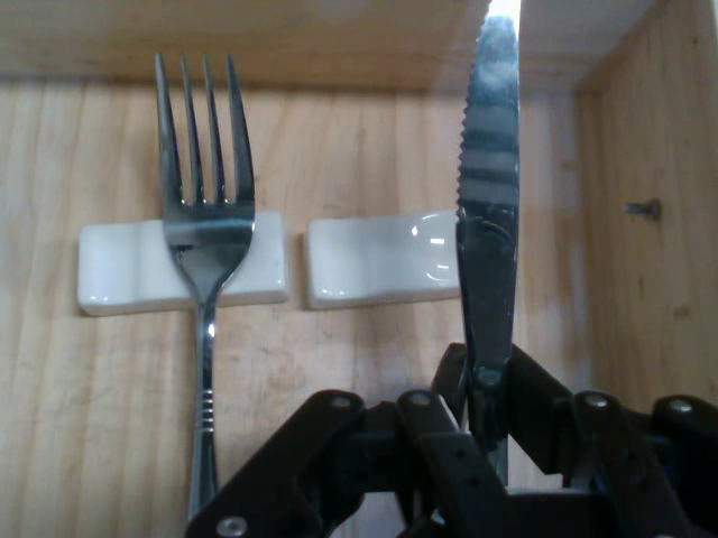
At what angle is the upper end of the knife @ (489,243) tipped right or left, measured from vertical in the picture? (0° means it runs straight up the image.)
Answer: right by 1 deg
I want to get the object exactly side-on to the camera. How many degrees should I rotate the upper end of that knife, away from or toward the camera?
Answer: turn it toward the camera by 2 deg
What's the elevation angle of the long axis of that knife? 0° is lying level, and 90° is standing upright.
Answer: 16 deg
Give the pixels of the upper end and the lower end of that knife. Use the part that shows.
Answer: (495,0) and (485,479)
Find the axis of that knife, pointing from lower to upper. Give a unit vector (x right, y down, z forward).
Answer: x=0.02, y=-1.00, z=-0.01
